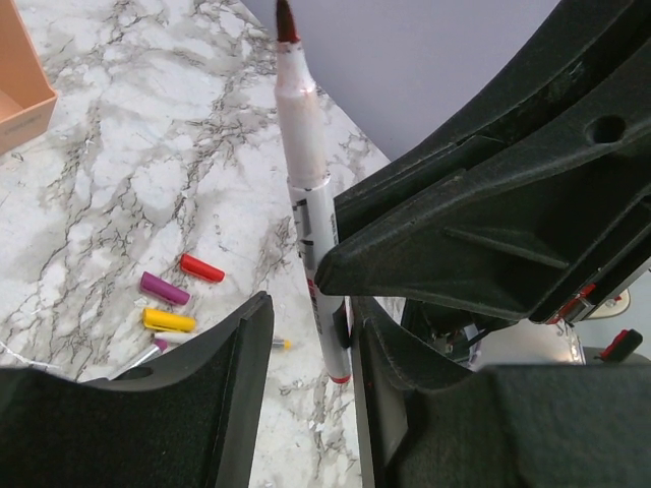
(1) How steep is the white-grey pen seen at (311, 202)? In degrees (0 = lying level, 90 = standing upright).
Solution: 43 deg.
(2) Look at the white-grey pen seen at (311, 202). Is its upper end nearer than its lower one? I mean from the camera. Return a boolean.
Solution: True
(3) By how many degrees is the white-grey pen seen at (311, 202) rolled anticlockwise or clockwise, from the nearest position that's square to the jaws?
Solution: 5 deg anticlockwise.
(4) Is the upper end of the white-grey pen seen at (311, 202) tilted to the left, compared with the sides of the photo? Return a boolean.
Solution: True
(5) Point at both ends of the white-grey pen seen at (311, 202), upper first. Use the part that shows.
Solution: (281, 0) and (337, 383)
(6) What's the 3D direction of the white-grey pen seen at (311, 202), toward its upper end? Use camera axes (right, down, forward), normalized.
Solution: [-0.09, -0.72, -0.69]
